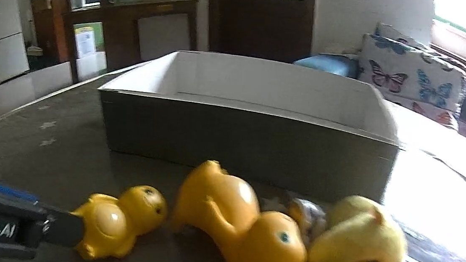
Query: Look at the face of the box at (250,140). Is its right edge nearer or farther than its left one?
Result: Nearer.
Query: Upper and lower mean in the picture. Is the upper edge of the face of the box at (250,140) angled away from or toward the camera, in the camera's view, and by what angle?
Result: Toward the camera by 29°.
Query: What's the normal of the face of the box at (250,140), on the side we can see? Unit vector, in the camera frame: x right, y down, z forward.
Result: [-0.26, 0.45, -0.86]
